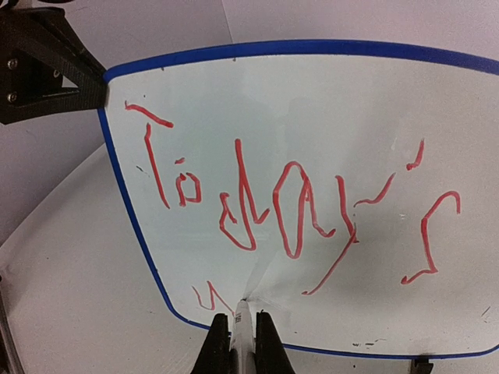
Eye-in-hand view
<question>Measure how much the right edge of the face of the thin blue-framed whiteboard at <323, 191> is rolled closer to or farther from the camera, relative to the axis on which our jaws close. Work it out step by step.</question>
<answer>Normal (right, down, forward): (-0.29, 0.48, -0.83)
Line between the fingertips: (1.00, -0.01, 0.02)
Result: 18 deg closer</answer>
